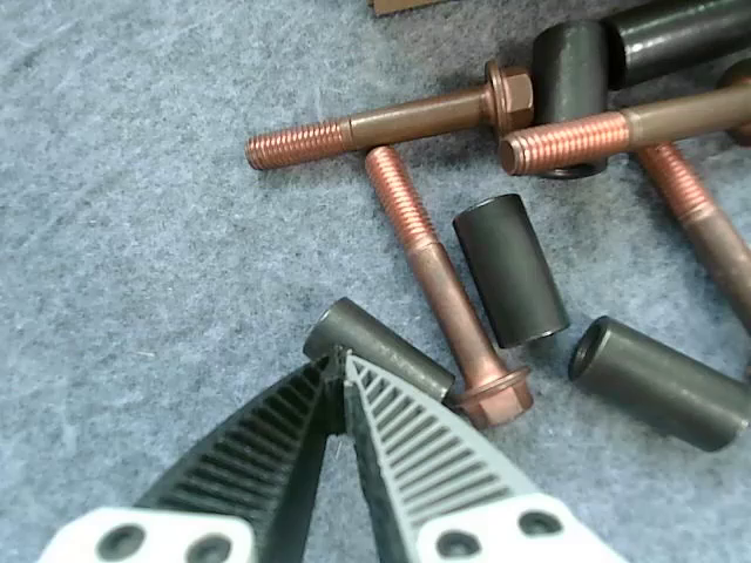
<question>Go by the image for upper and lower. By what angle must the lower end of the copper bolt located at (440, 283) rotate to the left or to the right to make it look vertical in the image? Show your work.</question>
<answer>Ends: lower (508, 421); upper (374, 149)
Result: Turn it 26° to the left</answer>
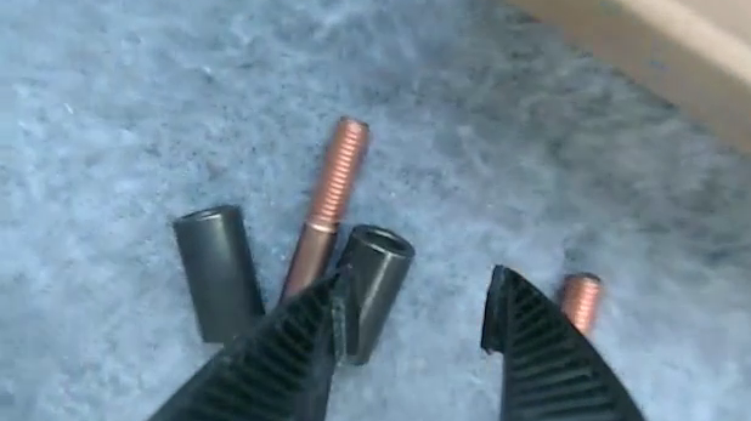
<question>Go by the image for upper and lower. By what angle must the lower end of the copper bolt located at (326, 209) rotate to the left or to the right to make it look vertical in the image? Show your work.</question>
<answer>Ends: lower (294, 302); upper (357, 120)
Result: Turn it 19° to the right</answer>
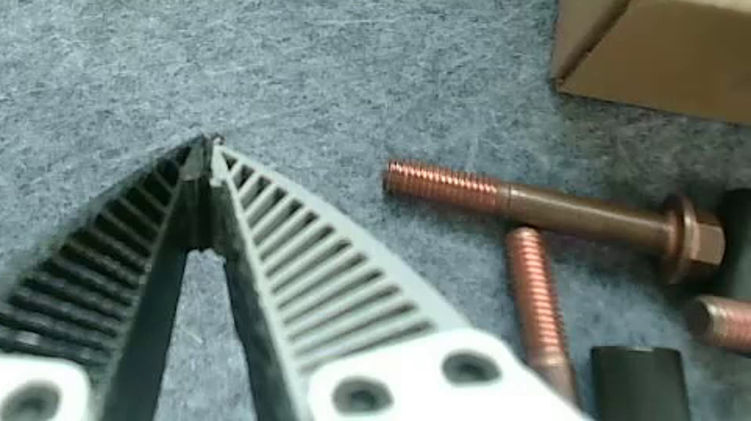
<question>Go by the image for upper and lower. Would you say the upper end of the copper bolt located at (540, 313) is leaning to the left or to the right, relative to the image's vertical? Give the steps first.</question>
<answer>Ends: upper (519, 227); lower (561, 405)
Result: To the left</answer>
